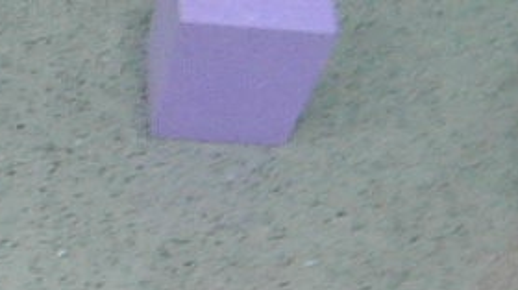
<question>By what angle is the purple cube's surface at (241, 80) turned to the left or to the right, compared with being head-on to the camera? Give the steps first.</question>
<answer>Normal (right, down, forward): (0.12, 0.72, -0.68)
Result: Right by 9 degrees</answer>
